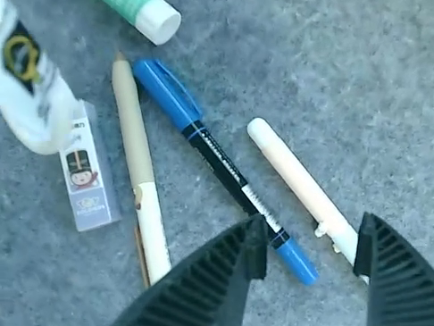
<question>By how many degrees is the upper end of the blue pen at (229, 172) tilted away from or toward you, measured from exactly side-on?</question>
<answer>5° away</answer>
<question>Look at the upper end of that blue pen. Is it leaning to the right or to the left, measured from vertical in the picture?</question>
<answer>left</answer>
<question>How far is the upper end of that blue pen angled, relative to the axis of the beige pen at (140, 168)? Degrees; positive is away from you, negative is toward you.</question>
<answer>0</answer>
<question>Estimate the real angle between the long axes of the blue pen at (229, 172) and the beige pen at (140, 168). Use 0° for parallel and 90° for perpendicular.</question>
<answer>26°</answer>
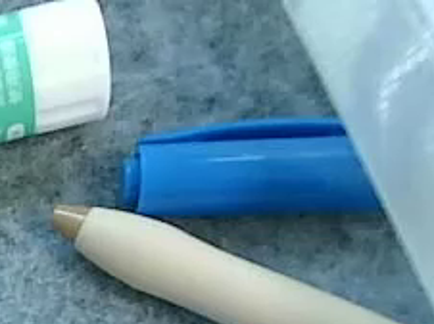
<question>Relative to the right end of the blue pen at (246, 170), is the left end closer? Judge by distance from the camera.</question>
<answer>yes</answer>
